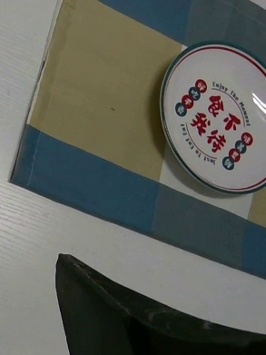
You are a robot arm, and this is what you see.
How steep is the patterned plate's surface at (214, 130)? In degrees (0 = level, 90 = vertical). 1 degree
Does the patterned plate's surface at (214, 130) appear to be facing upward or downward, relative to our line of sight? up
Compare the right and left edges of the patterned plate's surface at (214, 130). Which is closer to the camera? left
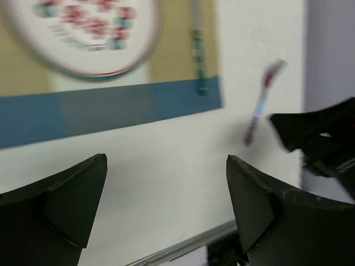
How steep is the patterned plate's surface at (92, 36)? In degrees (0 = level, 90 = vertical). 2 degrees
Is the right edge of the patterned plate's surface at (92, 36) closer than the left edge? no
